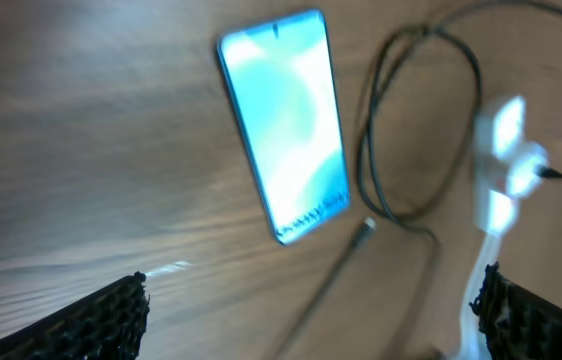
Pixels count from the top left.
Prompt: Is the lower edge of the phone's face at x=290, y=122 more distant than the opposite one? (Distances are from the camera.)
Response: yes

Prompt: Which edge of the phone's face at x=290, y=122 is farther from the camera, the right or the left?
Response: right

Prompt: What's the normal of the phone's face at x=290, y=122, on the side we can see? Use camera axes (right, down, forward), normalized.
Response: [0.50, 0.36, -0.79]

